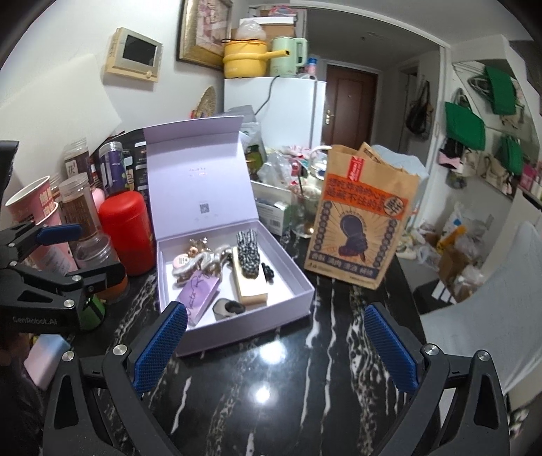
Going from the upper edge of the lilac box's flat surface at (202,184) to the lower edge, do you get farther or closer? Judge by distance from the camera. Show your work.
Normal (right, down, forward): (0.35, -0.15, -0.93)
Result: Closer
